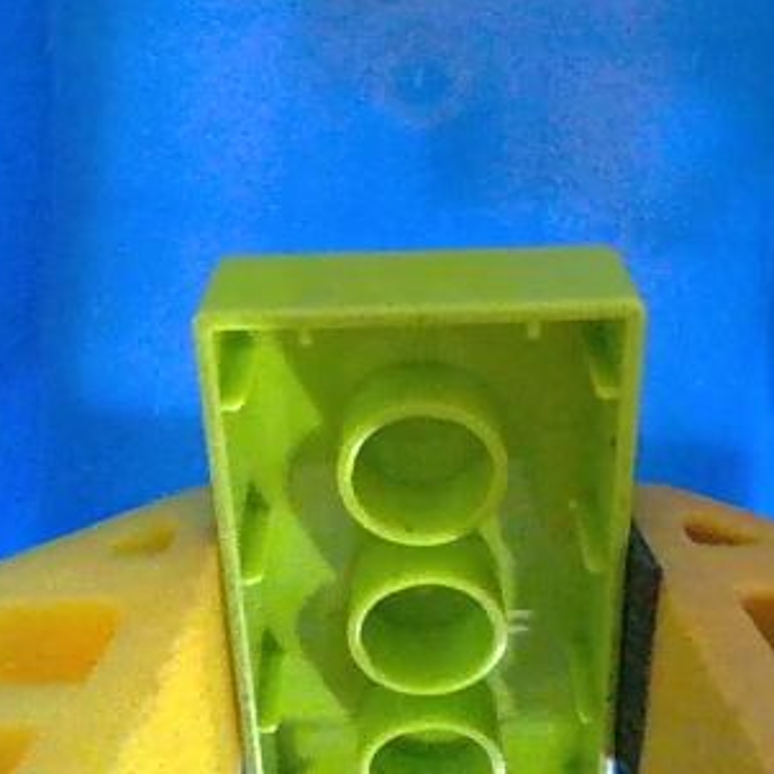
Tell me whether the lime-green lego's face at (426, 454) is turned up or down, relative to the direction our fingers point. up
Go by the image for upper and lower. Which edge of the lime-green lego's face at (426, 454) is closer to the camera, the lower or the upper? upper
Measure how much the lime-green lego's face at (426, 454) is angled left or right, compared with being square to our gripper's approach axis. right by 1 degree
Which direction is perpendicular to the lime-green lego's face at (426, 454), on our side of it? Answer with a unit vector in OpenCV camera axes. (-0.01, 0.44, -0.90)
